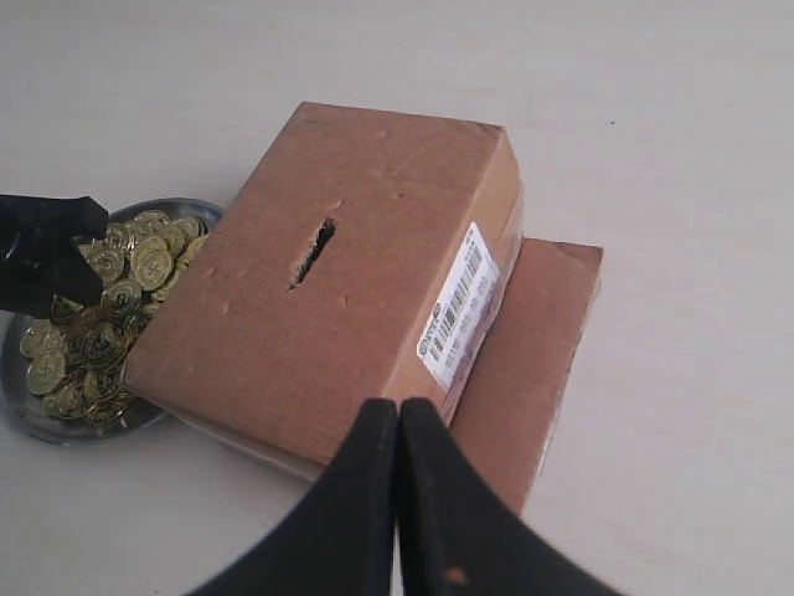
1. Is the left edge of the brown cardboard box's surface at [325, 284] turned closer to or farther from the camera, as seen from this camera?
farther
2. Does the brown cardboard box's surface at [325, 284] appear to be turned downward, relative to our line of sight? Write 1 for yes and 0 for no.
0
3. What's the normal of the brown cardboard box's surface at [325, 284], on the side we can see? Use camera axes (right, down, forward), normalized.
[-0.24, -0.51, -0.83]
